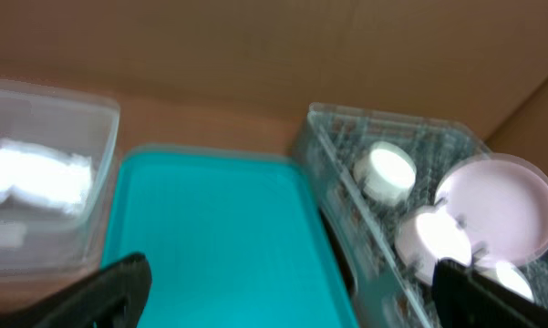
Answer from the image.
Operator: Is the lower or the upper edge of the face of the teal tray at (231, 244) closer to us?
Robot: lower
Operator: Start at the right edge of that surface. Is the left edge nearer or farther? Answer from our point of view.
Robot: nearer
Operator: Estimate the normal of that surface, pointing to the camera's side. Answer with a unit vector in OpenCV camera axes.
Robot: [0.31, -0.69, -0.65]
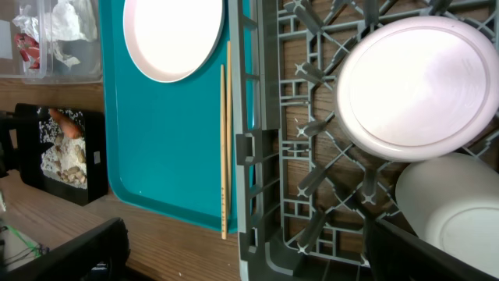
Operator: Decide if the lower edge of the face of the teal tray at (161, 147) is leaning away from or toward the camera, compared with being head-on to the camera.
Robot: away
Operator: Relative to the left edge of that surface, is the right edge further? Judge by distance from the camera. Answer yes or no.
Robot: no
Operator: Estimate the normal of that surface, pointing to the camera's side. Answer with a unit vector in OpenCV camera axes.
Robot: [-0.46, 0.11, -0.88]
